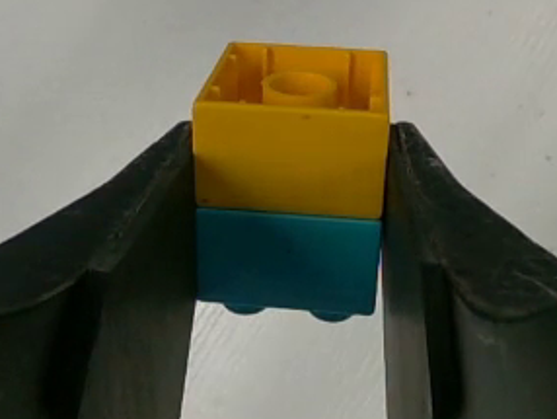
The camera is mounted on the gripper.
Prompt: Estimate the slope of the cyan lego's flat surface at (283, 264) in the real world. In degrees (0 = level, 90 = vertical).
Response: 37°.

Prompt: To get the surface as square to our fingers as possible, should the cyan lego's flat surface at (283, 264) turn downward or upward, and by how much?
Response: Turn it downward by 27°.

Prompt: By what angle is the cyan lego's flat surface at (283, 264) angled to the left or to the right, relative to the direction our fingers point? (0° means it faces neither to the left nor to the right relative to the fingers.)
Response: To the left by 4°.

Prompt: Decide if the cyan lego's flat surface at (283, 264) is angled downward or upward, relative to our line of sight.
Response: Downward.

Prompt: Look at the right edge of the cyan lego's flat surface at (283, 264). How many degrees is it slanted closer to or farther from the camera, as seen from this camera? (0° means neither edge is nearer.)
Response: Closer to the camera by 7°.

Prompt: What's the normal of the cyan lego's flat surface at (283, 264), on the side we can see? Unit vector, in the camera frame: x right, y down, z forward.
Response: (-0.10, 0.57, -0.82)

